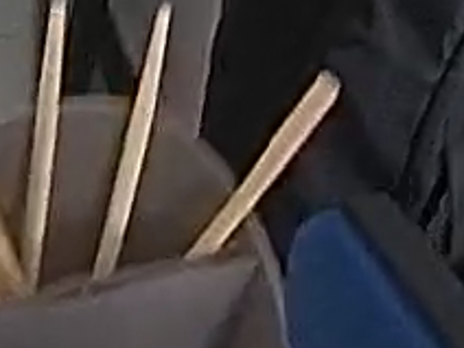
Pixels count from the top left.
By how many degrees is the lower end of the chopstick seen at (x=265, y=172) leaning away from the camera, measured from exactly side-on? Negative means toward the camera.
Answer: 19
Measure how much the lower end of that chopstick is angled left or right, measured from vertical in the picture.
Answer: 37 degrees left
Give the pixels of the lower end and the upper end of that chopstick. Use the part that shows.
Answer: (x=193, y=264) and (x=334, y=77)
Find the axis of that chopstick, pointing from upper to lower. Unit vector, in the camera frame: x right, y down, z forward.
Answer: x=-0.57, y=0.75, z=0.34
